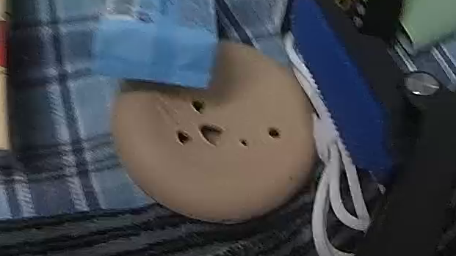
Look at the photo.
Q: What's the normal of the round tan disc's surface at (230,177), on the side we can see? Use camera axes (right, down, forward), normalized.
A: (0.32, -0.45, -0.83)
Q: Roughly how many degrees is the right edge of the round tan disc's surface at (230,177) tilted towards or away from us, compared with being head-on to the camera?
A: 21 deg away from us
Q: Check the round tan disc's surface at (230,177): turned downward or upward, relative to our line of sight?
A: upward
